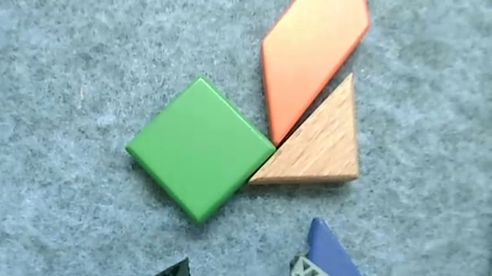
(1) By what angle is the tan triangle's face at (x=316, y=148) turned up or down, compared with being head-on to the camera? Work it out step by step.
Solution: Normal (right, down, forward): (0.06, -0.29, -0.96)
Result: 15 deg up
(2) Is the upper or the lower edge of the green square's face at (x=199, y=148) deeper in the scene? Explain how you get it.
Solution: Normal (right, down, forward): (0.05, -0.28, -0.96)
Result: the upper edge
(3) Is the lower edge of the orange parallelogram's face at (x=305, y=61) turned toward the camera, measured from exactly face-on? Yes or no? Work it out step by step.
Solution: Normal (right, down, forward): (0.03, -0.24, -0.97)
Result: yes
